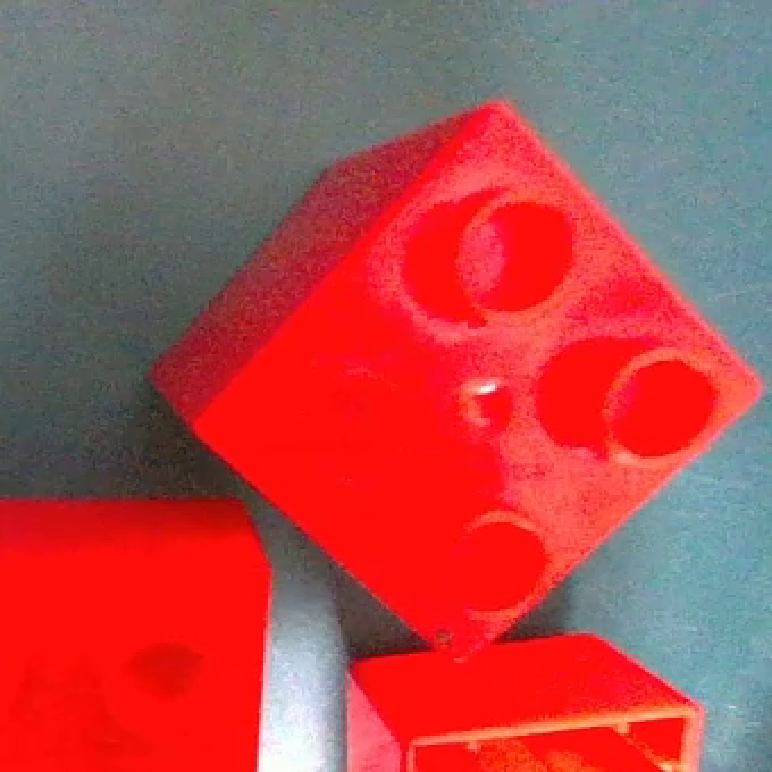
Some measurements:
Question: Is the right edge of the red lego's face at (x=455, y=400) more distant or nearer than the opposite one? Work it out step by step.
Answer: Normal (right, down, forward): [0.31, 0.11, -0.95]
Result: More distant.

